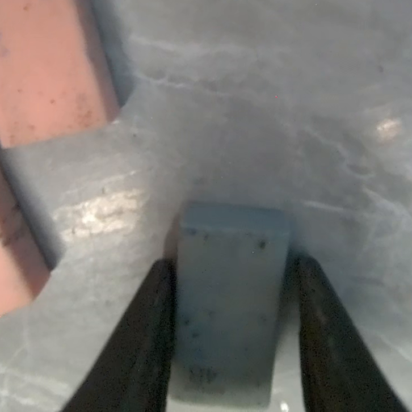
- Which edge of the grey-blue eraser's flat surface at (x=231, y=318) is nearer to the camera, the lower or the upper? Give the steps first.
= Normal (right, down, forward): (-0.06, 0.45, -0.89)
Result: The upper edge.
